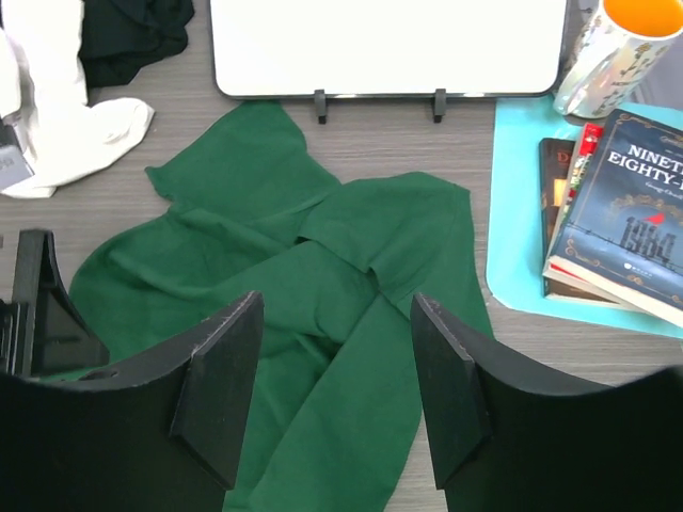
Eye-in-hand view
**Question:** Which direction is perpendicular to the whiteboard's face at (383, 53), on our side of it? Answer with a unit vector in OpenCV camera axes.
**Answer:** x=-0.05, y=0.27, z=-0.96

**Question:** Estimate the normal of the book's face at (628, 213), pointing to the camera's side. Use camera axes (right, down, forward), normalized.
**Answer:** x=-0.04, y=-0.41, z=-0.91

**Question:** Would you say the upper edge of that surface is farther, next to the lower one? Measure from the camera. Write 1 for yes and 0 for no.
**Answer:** 1

